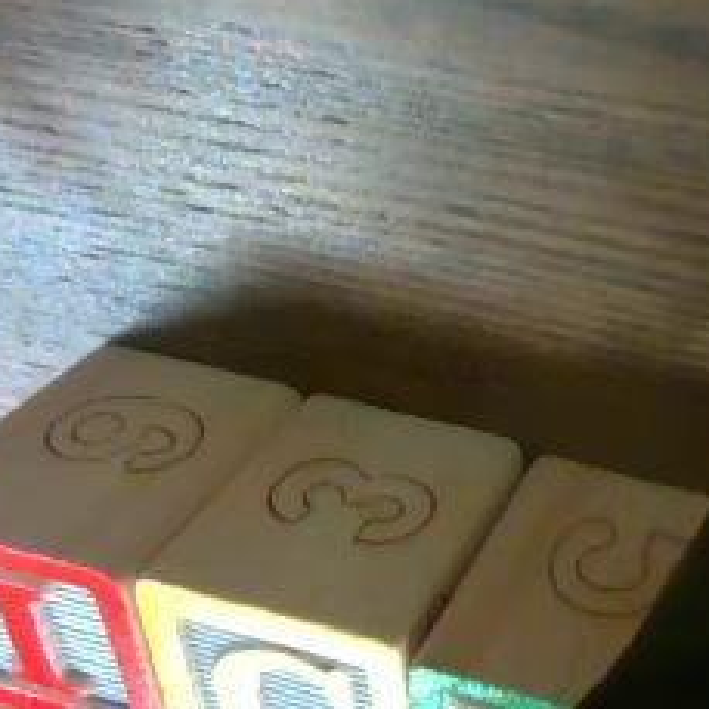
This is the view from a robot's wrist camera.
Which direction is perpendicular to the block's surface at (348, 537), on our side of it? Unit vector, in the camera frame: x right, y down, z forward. (-0.12, -0.76, -0.64)
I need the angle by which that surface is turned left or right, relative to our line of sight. 11° left
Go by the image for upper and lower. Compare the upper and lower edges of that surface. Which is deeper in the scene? Upper
